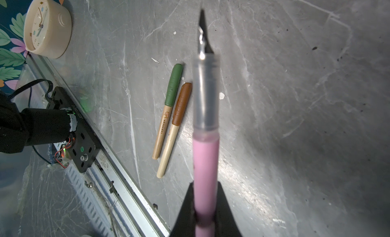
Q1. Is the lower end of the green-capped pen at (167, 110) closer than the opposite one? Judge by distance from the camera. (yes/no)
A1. No

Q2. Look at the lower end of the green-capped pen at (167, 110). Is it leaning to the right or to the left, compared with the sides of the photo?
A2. Left

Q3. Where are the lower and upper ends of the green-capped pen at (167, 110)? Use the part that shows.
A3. (155, 159) and (179, 63)

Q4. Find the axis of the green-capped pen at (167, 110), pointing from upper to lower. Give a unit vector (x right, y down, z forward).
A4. (-0.27, 0.95, 0.17)

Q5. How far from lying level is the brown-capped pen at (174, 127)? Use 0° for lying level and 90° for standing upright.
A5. 2°

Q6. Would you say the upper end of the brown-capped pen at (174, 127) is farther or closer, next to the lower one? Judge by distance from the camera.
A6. Closer

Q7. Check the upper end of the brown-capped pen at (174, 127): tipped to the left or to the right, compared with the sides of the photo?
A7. Right

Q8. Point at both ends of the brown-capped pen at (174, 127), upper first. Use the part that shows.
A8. (188, 82) and (159, 178)

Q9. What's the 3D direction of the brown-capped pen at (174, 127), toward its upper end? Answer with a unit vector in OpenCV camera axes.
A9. (0.32, -0.93, -0.19)

